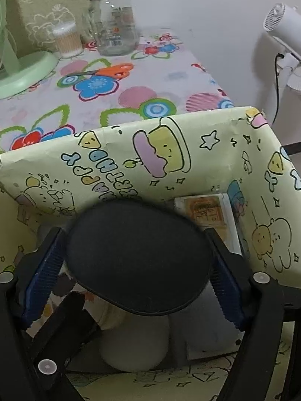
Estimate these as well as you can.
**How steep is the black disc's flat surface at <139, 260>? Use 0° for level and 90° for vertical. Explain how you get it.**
Normal (right, down, forward): (-0.09, -0.52, -0.85)
Up: (-0.10, -0.49, -0.87)
Result: 2 degrees

